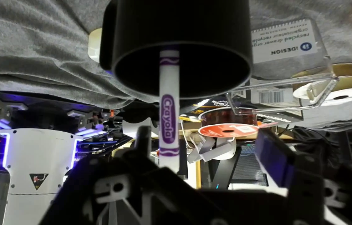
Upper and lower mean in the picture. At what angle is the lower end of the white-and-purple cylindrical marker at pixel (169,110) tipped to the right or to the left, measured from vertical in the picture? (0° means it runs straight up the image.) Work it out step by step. Ends: lower (170,172); upper (168,47)
Result: 0°
